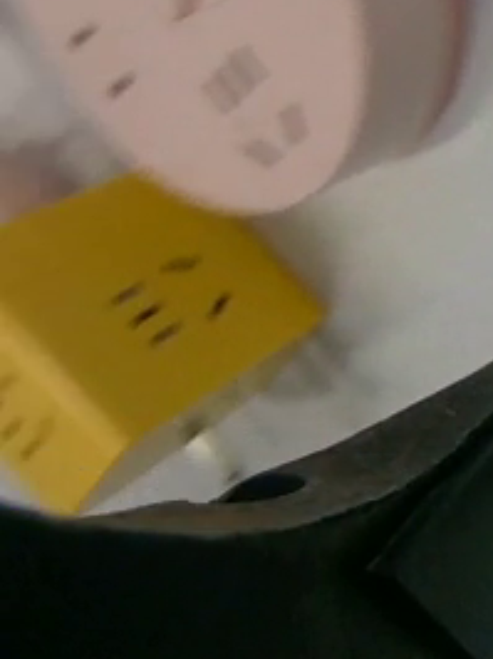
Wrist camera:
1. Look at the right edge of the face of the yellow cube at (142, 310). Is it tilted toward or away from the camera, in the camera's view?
Away
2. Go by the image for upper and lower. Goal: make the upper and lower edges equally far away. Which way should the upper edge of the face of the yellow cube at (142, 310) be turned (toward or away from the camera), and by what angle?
Turn it toward the camera by 18 degrees
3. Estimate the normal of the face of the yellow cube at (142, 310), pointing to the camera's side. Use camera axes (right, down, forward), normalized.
x=0.26, y=-0.29, z=-0.92
